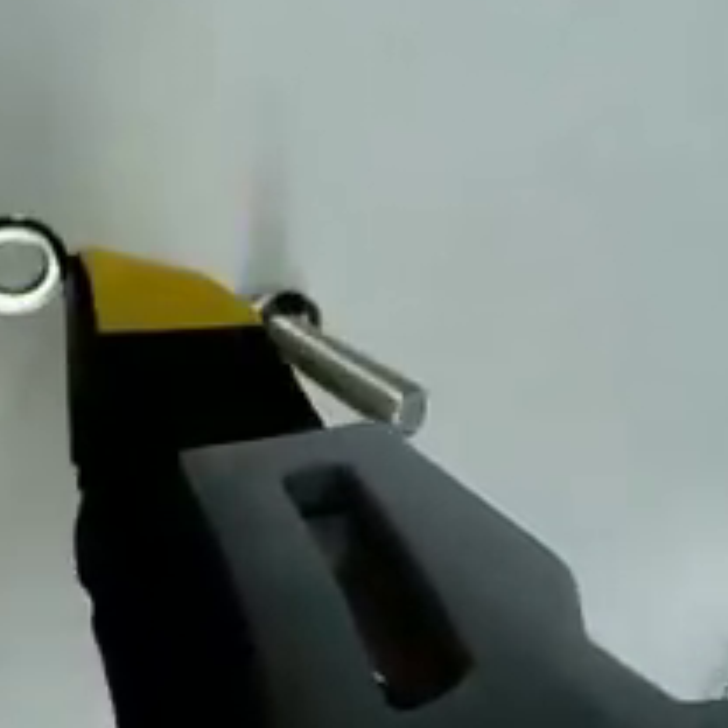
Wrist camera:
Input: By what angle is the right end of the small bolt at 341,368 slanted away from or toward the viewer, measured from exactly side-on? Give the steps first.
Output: Ends: right 422,427; left 261,306
Axis, left to right (right, down, forward): [0.47, 0.34, -0.81]
Result: 57 degrees toward the viewer
